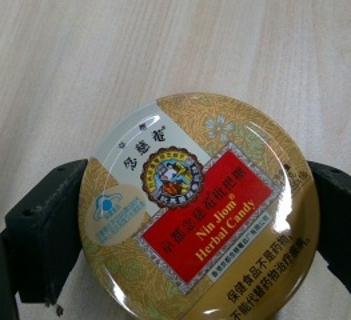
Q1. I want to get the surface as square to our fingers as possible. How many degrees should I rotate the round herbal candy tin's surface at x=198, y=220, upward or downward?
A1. turn it 29 degrees down

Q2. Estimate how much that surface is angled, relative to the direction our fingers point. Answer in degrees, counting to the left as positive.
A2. -1

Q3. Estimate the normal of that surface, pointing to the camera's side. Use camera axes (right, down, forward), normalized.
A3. (0.03, -0.20, -0.98)

